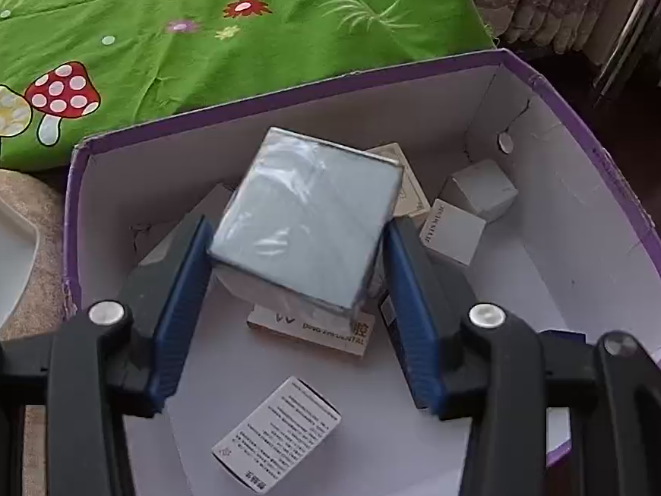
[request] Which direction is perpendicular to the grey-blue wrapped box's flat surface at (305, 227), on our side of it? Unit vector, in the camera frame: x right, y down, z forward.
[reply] x=0.00, y=-0.41, z=-0.91
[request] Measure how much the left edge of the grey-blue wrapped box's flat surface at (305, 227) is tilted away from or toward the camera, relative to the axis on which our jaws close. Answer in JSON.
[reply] {"direction": "away", "degrees": 3}
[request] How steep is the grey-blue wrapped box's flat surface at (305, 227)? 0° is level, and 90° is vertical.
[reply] 4 degrees
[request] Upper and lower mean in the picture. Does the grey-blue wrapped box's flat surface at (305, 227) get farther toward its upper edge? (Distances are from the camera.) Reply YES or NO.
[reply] YES
